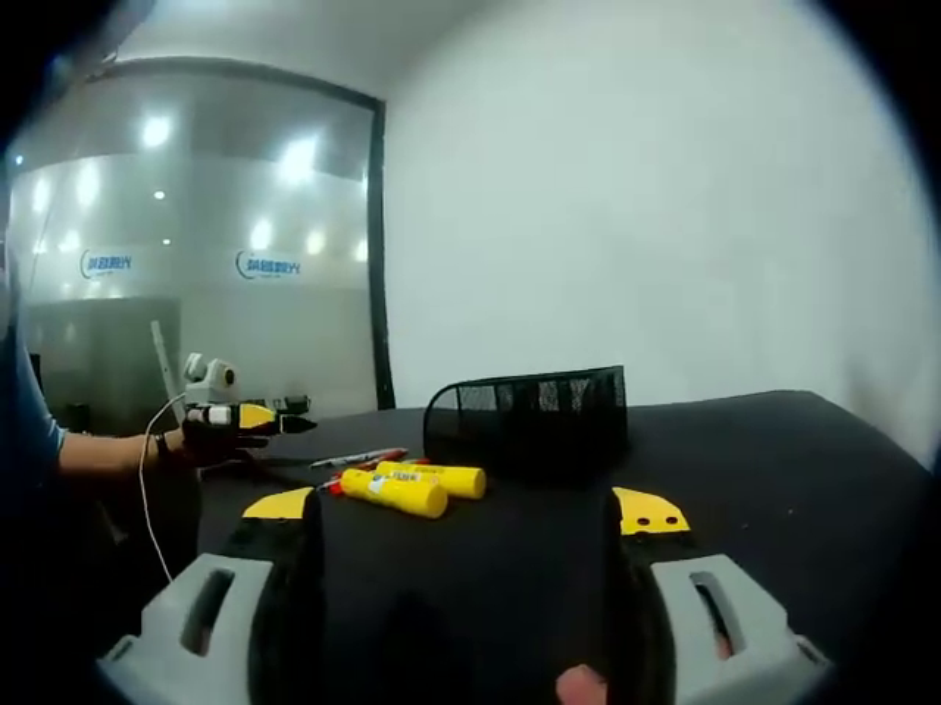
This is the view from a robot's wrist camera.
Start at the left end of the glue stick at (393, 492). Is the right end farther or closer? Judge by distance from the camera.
Closer
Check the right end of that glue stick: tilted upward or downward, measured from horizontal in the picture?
Down
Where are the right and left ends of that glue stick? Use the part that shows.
(446, 504) and (341, 477)
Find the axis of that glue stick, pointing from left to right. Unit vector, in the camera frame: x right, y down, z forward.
x=0.86, y=-0.11, z=-0.50
